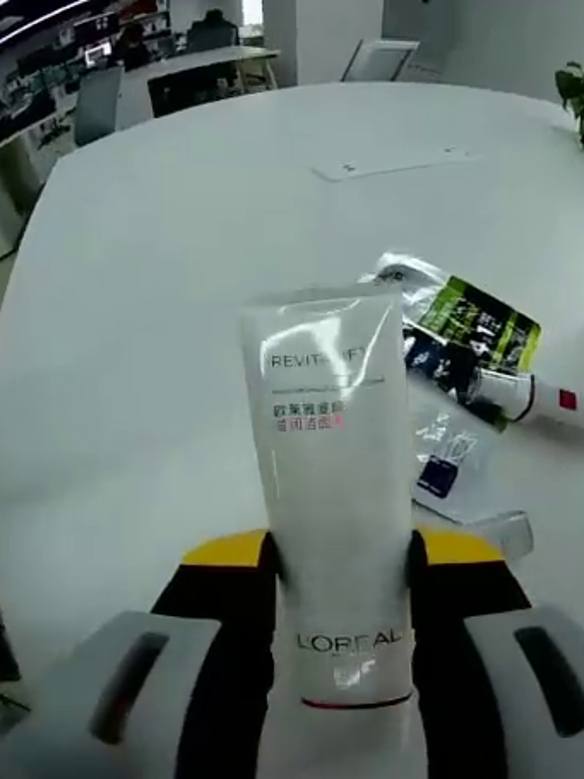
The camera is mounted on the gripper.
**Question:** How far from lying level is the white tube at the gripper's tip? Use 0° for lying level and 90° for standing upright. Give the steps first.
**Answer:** Ends: upper 317,289; lower 355,706
Axis, lower to upper (right, down, forward): x=-0.09, y=-1.00, z=-0.03
Up: x=-0.08, y=-0.50, z=-0.86
Result: 32°

